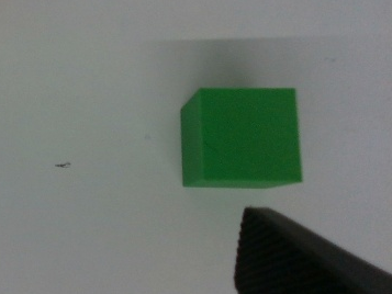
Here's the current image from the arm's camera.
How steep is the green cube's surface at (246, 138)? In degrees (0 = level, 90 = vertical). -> 1 degree
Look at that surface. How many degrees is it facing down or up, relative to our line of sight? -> Up by 7 degrees
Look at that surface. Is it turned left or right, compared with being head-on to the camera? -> Right
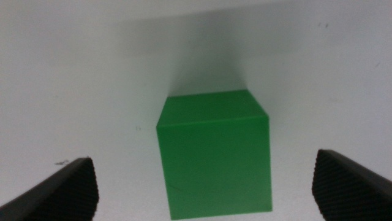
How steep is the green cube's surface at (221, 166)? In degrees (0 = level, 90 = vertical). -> 3 degrees
